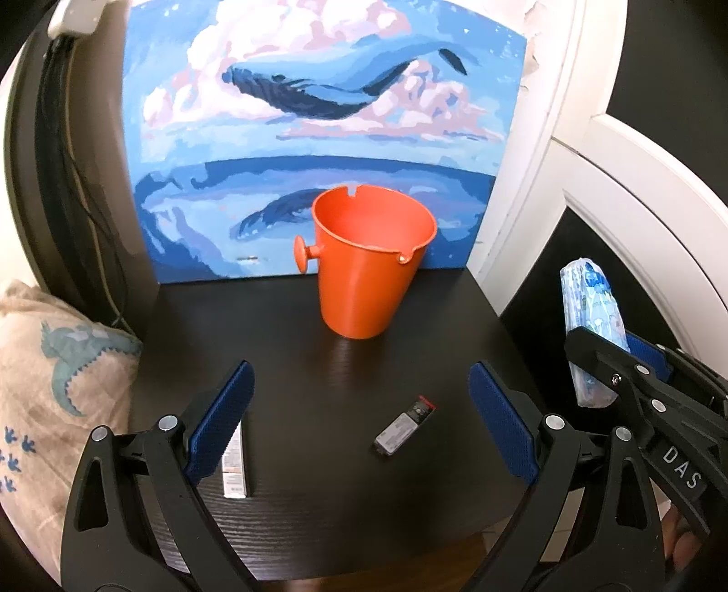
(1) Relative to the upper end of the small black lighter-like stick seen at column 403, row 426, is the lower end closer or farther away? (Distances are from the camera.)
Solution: Closer.
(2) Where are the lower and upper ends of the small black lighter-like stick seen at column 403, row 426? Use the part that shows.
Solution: column 377, row 452 and column 428, row 400
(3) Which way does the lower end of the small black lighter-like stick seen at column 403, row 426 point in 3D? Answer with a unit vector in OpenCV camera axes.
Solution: x=-0.70, y=0.43, z=-0.56
